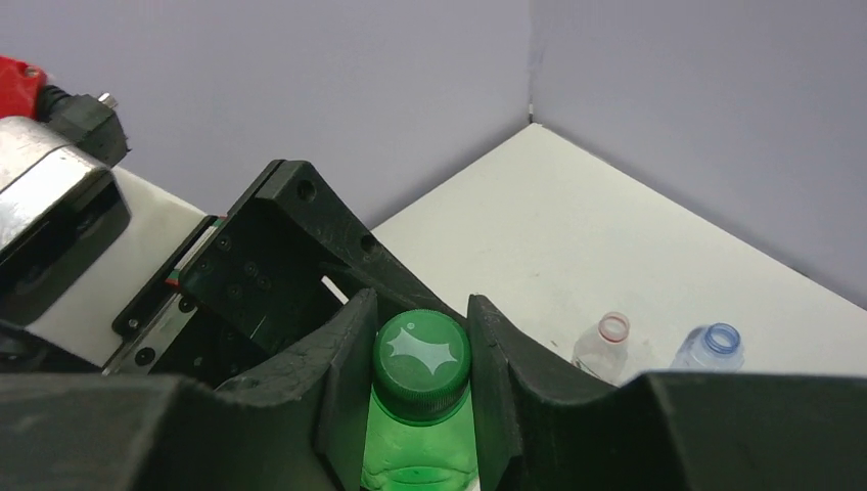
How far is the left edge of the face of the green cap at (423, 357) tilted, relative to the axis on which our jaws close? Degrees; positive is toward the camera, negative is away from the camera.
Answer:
0
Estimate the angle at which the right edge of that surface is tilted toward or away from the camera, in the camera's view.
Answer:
0°.
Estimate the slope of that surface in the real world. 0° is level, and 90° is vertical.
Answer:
11°.
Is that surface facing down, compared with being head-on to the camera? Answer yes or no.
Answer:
No.
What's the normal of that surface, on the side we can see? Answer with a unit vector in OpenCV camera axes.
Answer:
[0.01, -0.56, -0.83]
